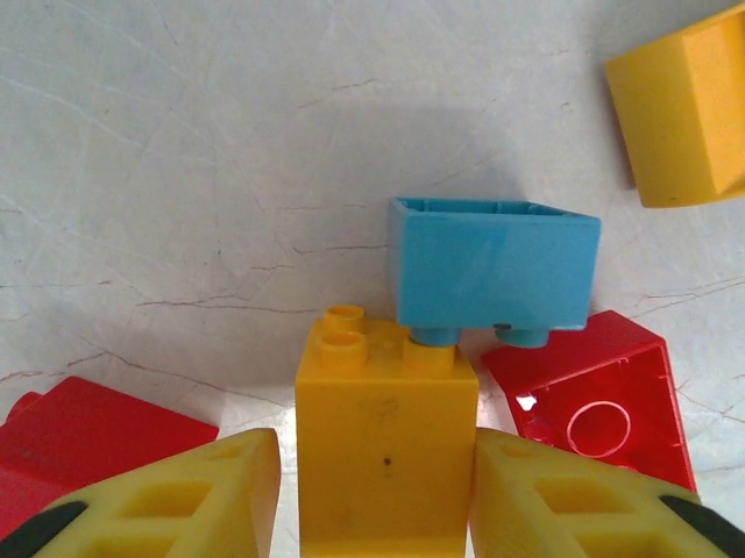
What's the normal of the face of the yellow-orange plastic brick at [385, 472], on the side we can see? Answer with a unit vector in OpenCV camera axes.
[0.05, 0.22, -0.98]
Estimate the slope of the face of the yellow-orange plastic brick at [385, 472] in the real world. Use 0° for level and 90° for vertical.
2 deg.
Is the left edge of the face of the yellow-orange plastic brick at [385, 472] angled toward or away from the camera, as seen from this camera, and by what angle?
Toward the camera by 5 deg.
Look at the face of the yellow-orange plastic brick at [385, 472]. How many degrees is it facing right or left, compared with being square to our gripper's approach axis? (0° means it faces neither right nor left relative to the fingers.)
Right by 2 deg.
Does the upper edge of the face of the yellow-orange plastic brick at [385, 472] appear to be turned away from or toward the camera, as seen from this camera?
Toward the camera.
